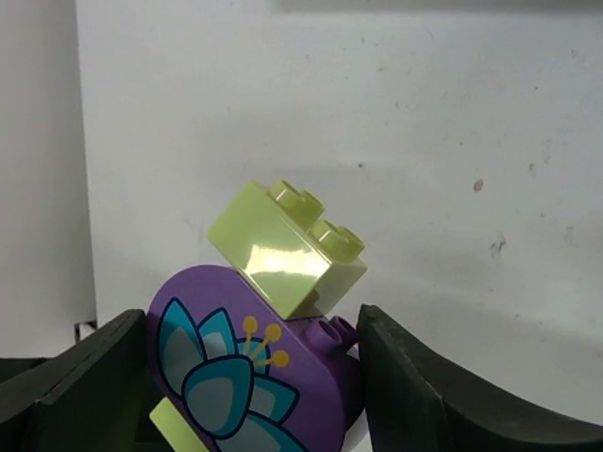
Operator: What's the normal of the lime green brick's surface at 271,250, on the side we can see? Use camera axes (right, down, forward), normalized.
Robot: (-0.33, -0.19, -0.93)
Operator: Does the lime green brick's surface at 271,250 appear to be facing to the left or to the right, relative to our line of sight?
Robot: left
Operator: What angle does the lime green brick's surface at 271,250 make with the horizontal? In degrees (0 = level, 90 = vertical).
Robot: 35 degrees
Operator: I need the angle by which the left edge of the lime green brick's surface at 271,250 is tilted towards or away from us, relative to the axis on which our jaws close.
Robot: 22 degrees away
